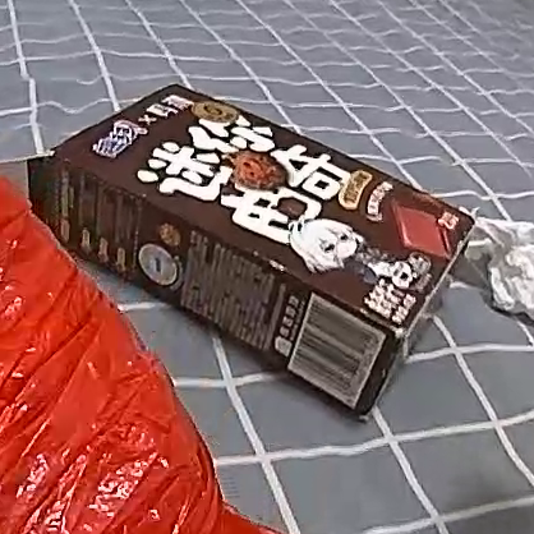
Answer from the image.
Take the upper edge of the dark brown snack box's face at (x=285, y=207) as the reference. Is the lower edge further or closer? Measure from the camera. Closer.
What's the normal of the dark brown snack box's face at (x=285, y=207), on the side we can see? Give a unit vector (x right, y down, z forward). (0.20, -0.76, -0.62)
